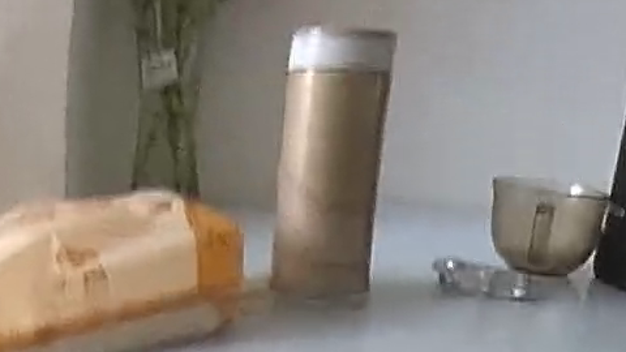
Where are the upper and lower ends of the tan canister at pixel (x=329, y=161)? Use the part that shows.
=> (x=342, y=26) and (x=322, y=299)
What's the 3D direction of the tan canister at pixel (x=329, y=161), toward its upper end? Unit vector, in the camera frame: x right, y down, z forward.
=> (0.02, -1.00, -0.09)
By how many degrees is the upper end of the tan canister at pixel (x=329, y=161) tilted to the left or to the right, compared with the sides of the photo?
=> right by 4°
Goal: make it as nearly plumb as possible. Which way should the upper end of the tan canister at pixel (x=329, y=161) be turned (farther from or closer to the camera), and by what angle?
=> turn it closer to the camera by 1°
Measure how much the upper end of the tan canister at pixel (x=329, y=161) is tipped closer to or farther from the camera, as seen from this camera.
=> closer by 4°
